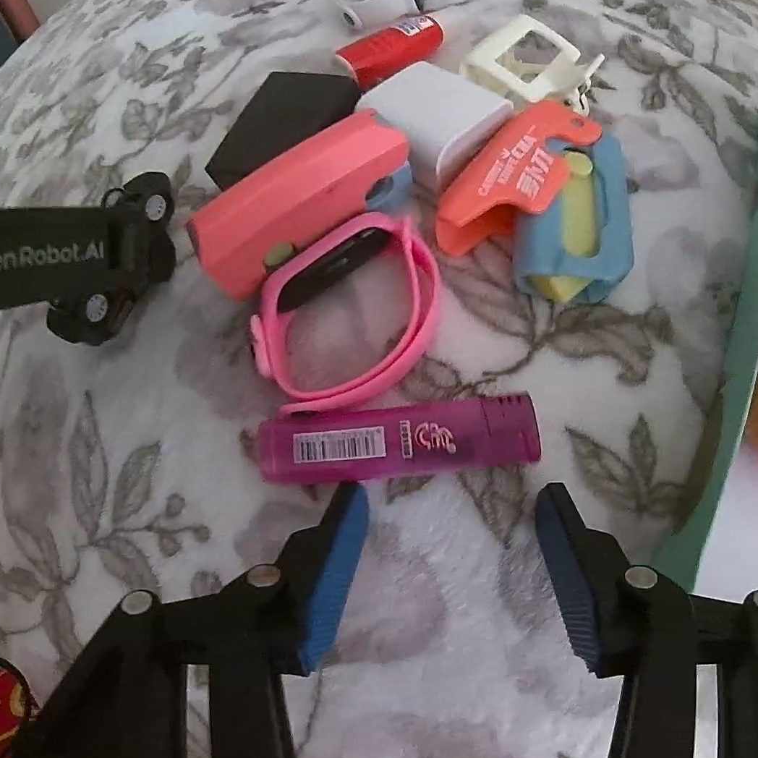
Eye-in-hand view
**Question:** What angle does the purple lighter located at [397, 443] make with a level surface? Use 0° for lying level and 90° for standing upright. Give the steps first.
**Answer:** Ends: right [538, 426]; left [256, 455]
Axis, left to right (right, down, forward): (0.98, -0.11, -0.15)
Up: (-0.16, -0.25, -0.96)
Result: 1°

